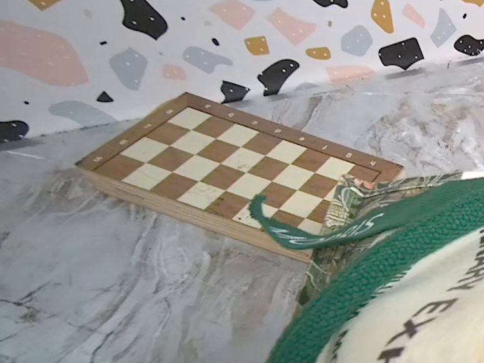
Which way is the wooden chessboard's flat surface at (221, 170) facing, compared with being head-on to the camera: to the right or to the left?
left
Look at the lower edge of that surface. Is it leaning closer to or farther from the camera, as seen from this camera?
closer
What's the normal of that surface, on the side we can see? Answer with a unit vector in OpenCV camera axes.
x=-0.32, y=-0.72, z=-0.62
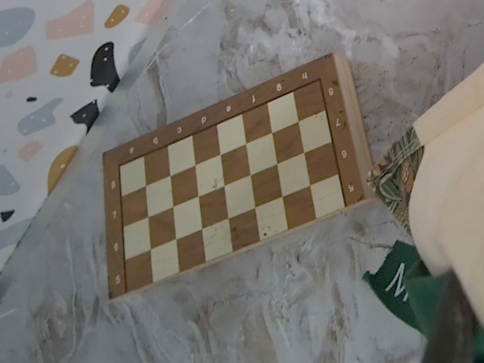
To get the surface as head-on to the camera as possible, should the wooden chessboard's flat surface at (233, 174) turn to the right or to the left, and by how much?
turn it 40° right
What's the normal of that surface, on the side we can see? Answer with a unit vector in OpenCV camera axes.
x=-0.63, y=-0.04, z=-0.78
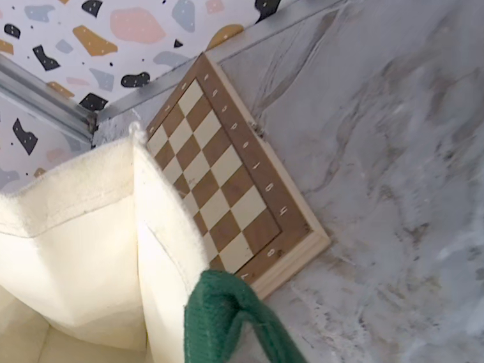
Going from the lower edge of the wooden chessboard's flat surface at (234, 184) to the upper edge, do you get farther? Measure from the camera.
yes
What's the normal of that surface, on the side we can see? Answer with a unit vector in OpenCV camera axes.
x=-0.59, y=-0.41, z=-0.70
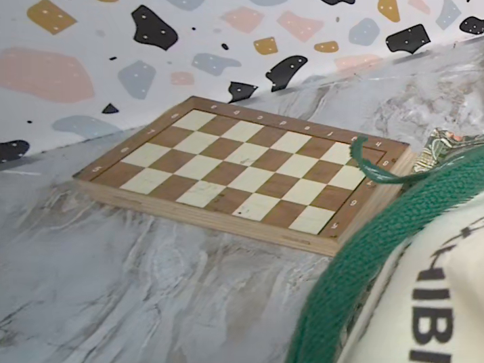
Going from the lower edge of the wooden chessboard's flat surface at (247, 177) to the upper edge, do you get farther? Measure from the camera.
yes
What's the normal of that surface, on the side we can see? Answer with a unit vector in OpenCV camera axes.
x=-0.36, y=-0.70, z=-0.62
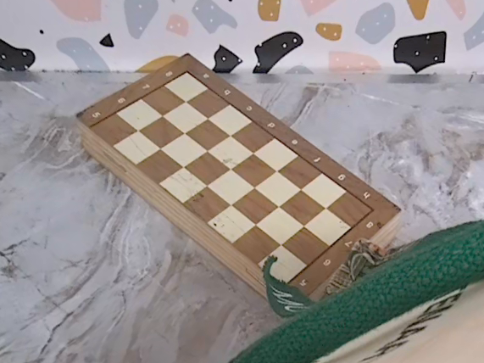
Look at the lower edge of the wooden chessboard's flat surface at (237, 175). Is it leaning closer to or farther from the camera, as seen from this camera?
closer
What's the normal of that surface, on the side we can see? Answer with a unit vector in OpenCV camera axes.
x=0.01, y=-0.75, z=-0.66
